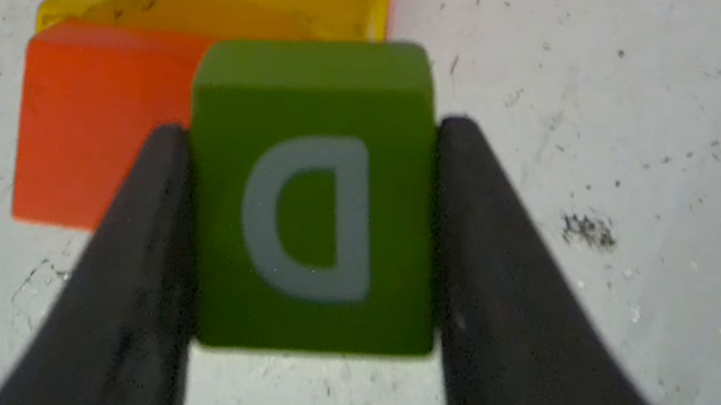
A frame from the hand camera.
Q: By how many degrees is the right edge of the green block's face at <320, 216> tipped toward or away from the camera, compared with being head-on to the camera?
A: Toward the camera by 3°.
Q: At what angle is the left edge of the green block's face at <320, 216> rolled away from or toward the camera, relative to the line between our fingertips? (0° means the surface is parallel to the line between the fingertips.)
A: Away from the camera by 4°.
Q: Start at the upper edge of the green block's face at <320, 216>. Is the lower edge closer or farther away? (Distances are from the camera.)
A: Farther away.
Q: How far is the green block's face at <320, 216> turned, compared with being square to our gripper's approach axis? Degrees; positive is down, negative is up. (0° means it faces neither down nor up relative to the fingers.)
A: -35
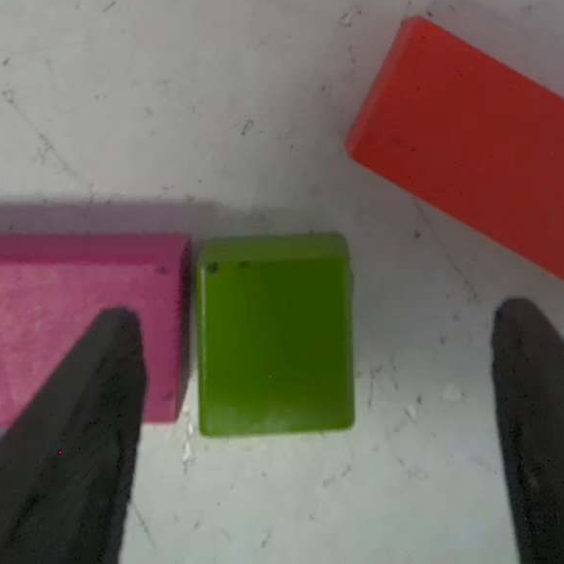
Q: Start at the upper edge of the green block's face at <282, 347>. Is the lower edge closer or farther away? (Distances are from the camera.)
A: Farther away.
